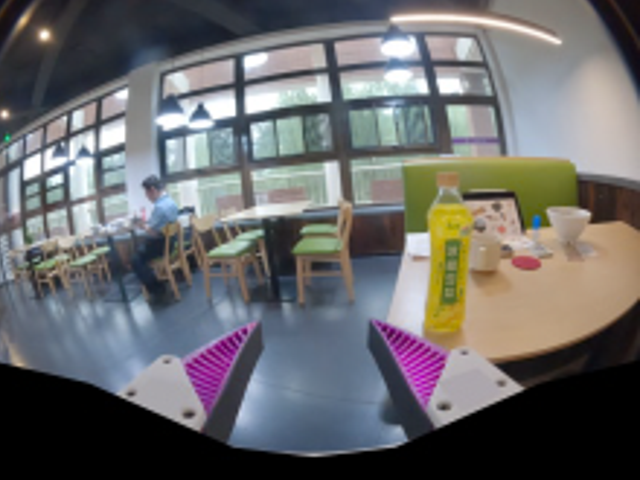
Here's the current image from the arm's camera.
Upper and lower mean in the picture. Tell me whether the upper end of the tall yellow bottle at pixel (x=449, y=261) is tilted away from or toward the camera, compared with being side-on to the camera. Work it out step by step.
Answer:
Ends: upper (x=449, y=187); lower (x=441, y=333)
Axis, lower to upper (right, down, forward): (-0.08, -0.97, -0.22)
Result: Toward the camera
